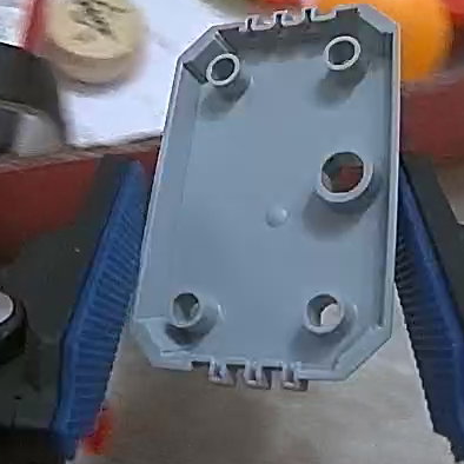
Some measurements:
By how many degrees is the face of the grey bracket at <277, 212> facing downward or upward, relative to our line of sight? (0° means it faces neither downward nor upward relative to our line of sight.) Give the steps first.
Normal (right, down, forward): (-0.33, -0.30, -0.90)
Result: up by 20 degrees

